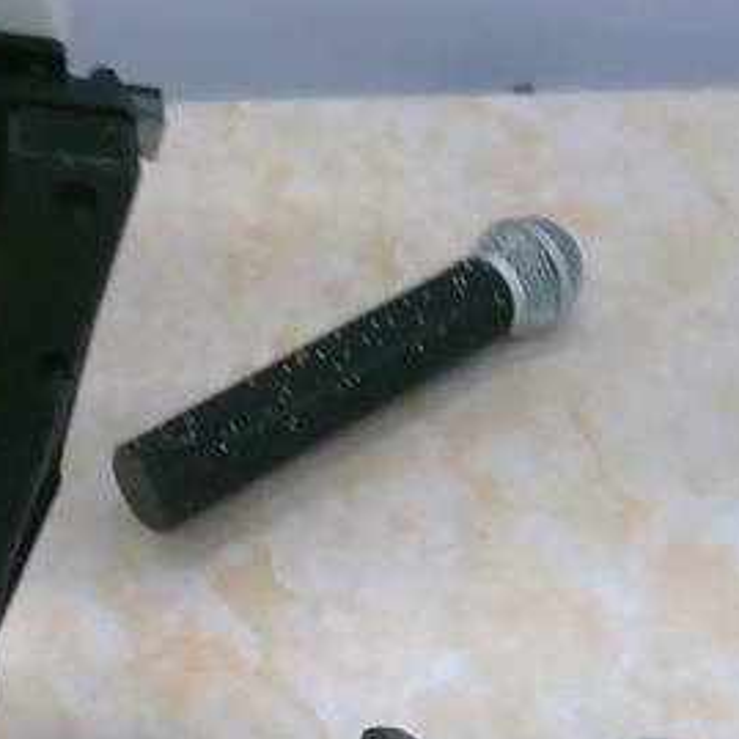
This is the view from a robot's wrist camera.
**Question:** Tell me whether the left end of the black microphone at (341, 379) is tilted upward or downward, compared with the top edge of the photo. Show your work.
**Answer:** Ends: left (126, 501); right (578, 246)
Result: down

